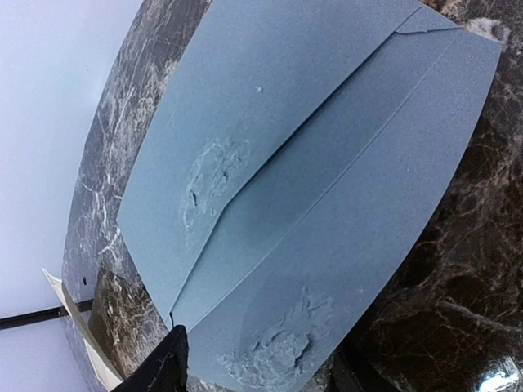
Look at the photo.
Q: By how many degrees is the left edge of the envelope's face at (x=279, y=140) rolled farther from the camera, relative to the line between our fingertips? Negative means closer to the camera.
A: 42
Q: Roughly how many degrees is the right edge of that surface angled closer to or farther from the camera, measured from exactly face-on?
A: closer to the camera by 37 deg
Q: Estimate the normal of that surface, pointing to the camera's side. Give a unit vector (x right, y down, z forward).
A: x=-0.65, y=0.05, z=-0.76
